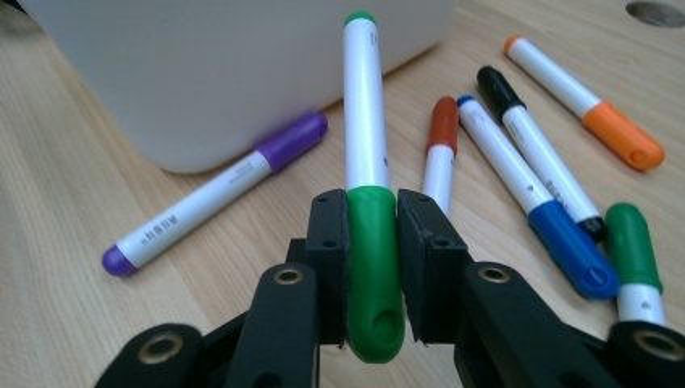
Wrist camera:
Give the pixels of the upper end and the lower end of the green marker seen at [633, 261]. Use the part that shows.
[623, 203] and [644, 324]
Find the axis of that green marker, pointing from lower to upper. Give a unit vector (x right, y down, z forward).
x=0.30, y=-0.78, z=0.54
